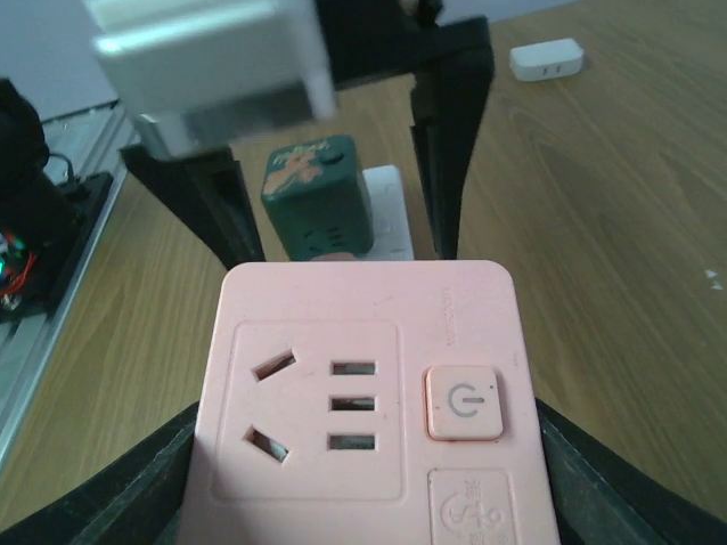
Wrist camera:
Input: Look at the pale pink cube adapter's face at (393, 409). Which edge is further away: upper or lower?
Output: Upper
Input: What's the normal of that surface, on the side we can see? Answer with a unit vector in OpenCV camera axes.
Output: x=-0.01, y=-0.49, z=-0.87
